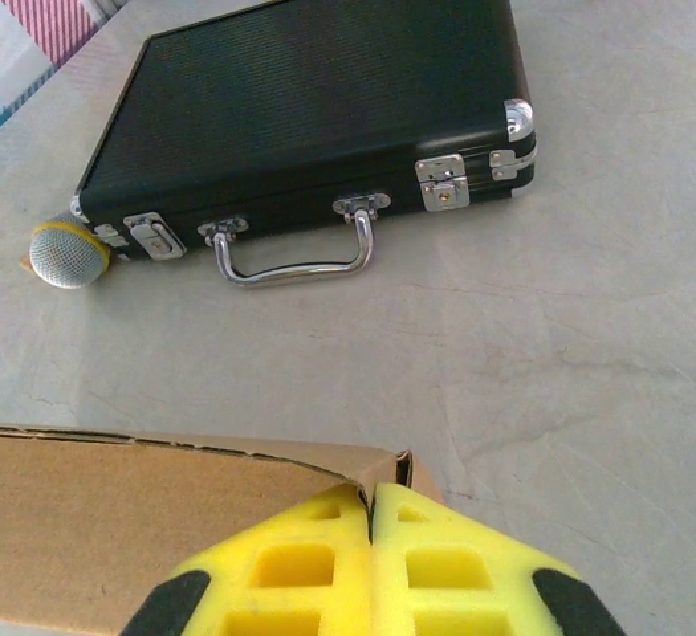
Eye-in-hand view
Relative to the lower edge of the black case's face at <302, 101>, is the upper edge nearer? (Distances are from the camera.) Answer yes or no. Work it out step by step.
Normal (right, down, forward): [-0.29, -0.51, -0.81]
Result: No

